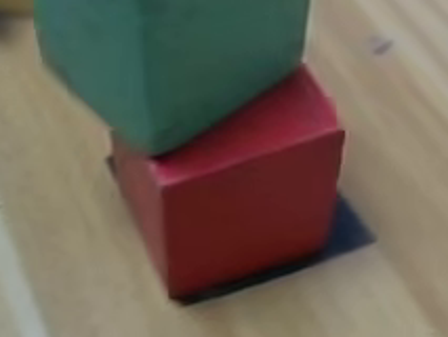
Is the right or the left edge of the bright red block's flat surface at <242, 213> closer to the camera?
the left edge
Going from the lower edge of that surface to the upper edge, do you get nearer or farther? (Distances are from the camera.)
nearer
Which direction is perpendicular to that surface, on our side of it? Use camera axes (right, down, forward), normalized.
(0.38, 0.63, -0.68)
